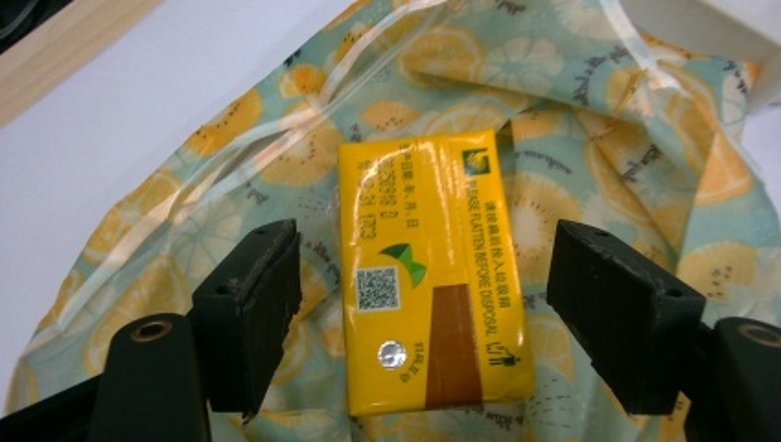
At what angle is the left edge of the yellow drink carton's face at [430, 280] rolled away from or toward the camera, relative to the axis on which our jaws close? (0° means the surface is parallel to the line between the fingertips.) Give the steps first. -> Normal (right, down, forward): [-0.05, -0.26, -0.96]
Line between the fingertips: [1.00, 0.01, 0.00]
Result: away by 3 degrees
